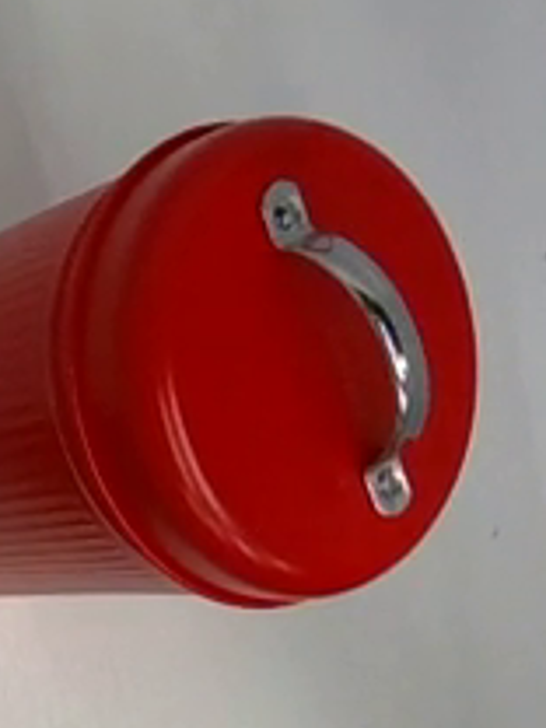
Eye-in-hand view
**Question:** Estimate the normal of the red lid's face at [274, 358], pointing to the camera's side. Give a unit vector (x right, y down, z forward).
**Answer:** x=0.61, y=-0.13, z=-0.78

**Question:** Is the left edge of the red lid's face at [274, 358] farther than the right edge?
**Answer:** no

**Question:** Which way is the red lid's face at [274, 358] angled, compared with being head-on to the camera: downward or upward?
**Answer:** upward

